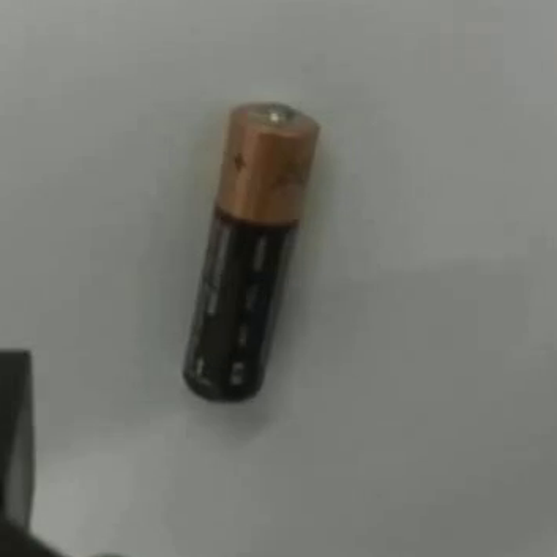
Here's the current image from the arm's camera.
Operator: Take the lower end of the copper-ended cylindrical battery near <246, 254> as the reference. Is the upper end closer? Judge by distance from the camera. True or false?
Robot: true
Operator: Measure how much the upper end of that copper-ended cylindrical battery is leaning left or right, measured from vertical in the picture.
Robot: right by 11 degrees
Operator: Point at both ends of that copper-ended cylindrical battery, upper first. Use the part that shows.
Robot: <277, 103> and <217, 401>
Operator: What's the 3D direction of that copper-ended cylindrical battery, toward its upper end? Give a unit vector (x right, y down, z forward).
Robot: x=0.19, y=-0.90, z=-0.40
